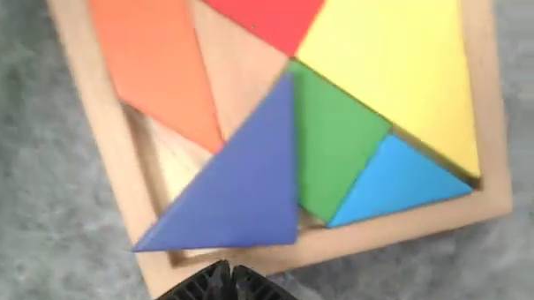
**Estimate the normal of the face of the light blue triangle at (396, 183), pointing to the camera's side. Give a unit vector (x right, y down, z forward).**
(0.09, 0.07, -0.99)

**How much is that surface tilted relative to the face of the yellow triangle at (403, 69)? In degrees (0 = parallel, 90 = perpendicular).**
1°

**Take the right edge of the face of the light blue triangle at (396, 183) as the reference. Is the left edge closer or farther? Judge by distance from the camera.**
closer

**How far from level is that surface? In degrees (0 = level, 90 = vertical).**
2°

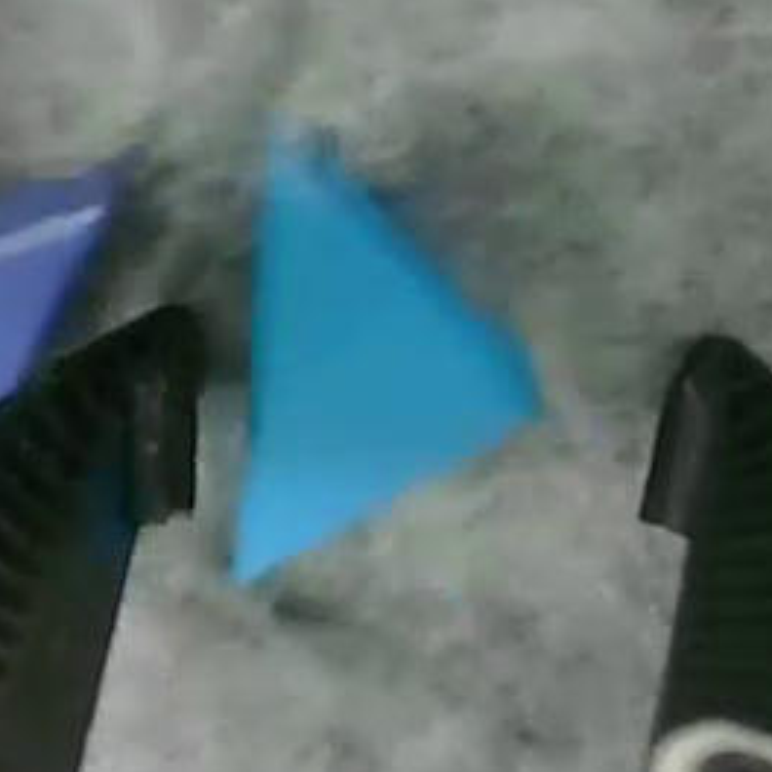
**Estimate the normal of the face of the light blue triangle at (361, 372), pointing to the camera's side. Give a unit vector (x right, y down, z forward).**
(-0.03, 0.61, -0.79)

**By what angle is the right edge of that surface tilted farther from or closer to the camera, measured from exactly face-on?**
3° closer to the camera

